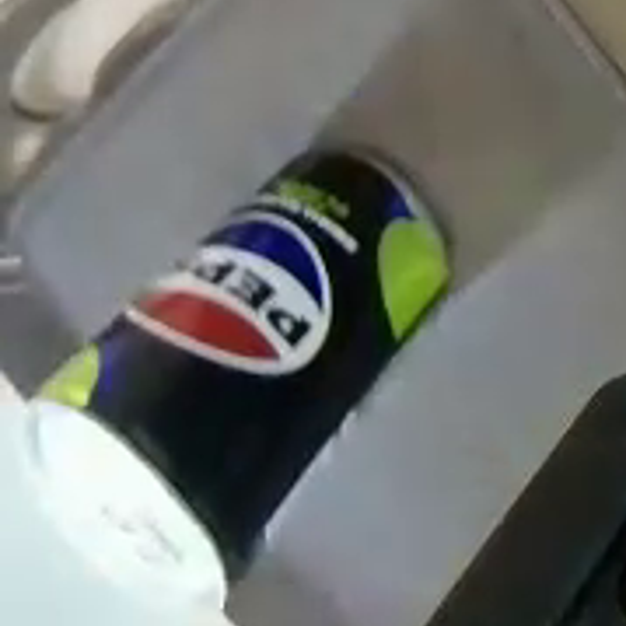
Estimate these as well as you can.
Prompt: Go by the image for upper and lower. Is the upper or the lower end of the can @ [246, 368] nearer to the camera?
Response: lower

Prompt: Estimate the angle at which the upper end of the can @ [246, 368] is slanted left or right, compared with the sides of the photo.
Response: 35° right

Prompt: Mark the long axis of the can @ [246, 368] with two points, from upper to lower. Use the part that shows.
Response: [392, 169] and [113, 568]

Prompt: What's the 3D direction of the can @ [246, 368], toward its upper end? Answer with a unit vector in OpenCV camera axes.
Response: x=0.47, y=-0.62, z=0.63

